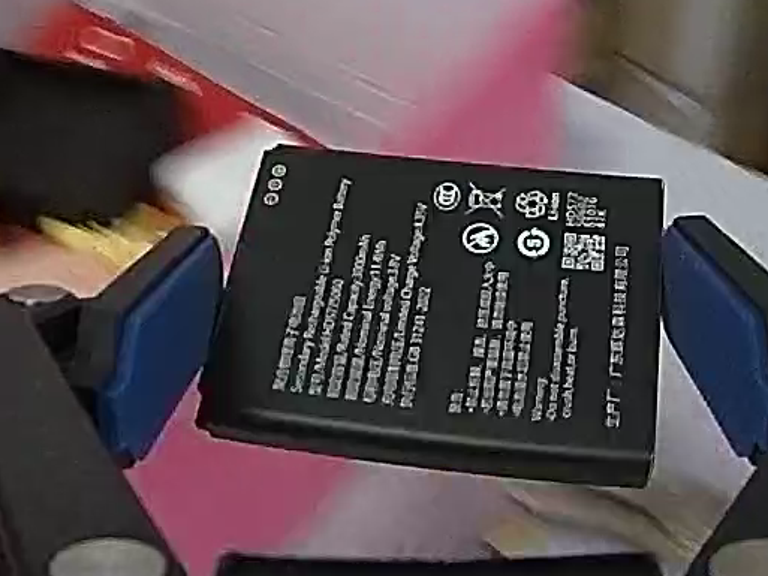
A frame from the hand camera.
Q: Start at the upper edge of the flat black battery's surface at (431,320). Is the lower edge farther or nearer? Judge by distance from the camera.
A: nearer
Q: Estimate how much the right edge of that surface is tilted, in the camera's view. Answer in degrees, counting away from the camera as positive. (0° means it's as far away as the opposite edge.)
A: -1
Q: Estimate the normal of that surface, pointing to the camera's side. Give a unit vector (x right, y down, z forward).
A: (-0.05, -0.48, -0.88)
